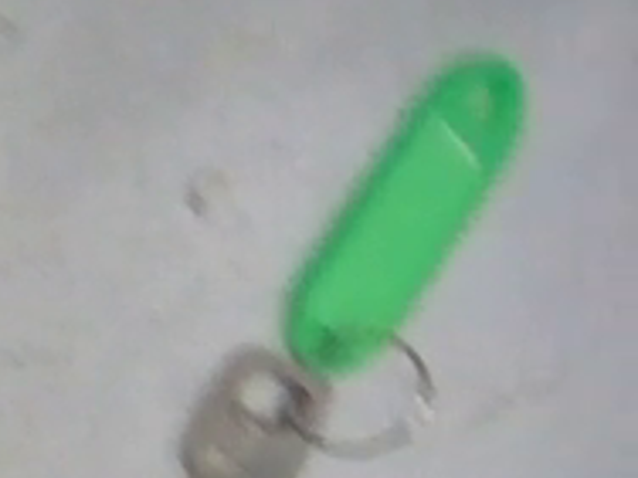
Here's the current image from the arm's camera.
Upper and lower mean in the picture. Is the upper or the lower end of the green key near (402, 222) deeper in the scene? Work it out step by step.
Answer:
Ends: lower (308, 370); upper (508, 60)
Axis, upper to lower (right, down, forward): (-0.41, 0.86, -0.31)
Result: upper
